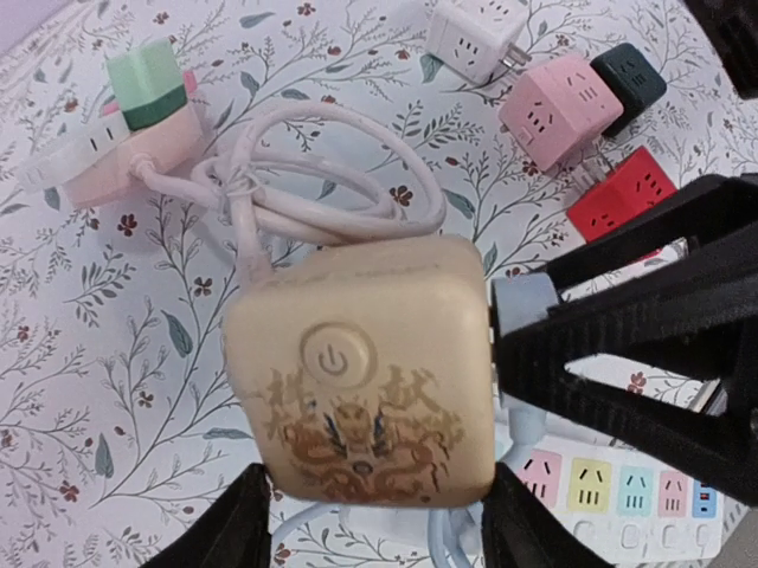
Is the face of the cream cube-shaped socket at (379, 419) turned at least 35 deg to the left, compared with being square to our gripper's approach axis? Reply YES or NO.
NO

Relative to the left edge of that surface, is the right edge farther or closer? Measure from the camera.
Closer.

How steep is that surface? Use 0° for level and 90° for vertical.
28 deg.

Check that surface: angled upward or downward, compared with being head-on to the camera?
Down.

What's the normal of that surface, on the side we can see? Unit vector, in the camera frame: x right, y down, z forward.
[-0.22, 0.20, -0.96]

